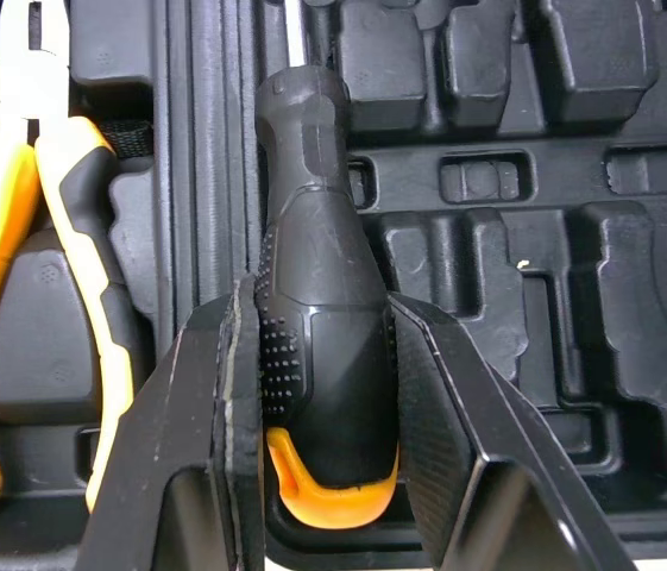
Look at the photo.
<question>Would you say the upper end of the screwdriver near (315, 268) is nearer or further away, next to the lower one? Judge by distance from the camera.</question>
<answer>Further away</answer>
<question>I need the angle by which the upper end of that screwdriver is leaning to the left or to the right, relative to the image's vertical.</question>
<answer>6° to the left</answer>
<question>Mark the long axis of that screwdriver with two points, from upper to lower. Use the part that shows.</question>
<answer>(286, 0) and (342, 528)</answer>
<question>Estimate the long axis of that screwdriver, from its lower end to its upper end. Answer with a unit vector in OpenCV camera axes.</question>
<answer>x=-0.11, y=-0.95, z=0.30</answer>
